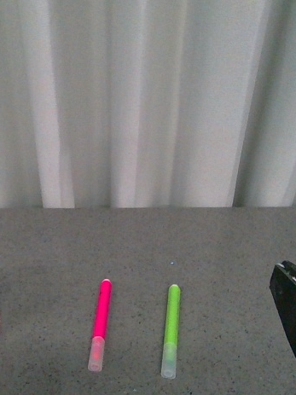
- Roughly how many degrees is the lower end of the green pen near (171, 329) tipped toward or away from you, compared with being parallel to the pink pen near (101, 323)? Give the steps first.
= Ends: lower (167, 378); upper (175, 284)
Axis, upper to lower (right, down, forward): [-0.12, 0.53, -0.84]
Other ends: lower (94, 371); upper (106, 279)
Other axis, upper to lower: [0.00, 0.57, -0.82]
Result: toward by 2°
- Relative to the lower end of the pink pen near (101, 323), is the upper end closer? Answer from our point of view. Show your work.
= Ends: upper (106, 279); lower (94, 371)
Axis, lower to upper (right, down, forward): [0.00, -0.57, 0.82]
Result: no
